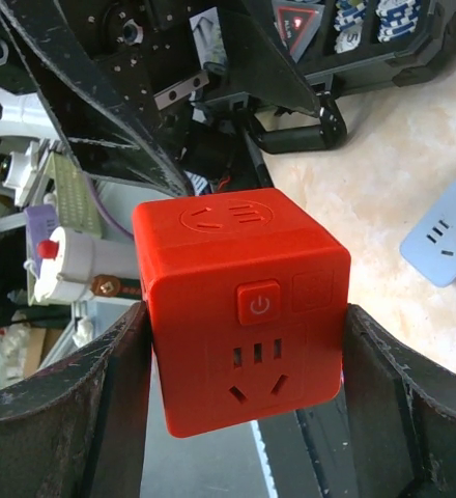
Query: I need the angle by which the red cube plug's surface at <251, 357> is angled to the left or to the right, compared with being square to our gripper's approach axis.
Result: 18 deg right.
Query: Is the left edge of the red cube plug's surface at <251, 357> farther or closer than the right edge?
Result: Closer.
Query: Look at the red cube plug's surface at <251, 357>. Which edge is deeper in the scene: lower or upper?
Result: Lower.
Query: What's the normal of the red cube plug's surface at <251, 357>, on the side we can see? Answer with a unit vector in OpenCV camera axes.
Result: (0.21, 0.39, -0.90)
